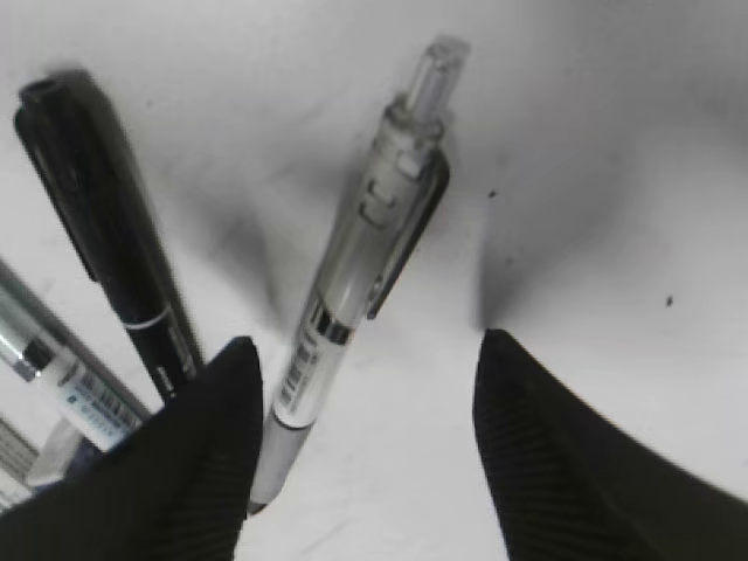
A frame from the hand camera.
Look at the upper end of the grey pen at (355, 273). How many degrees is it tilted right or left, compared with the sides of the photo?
24 degrees right

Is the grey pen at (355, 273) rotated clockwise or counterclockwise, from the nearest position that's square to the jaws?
Clockwise

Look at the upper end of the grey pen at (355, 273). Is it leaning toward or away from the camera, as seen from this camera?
Toward

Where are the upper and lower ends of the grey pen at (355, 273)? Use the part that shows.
(460, 39) and (247, 515)

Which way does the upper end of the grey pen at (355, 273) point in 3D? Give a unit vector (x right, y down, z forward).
x=0.35, y=-0.74, z=-0.57

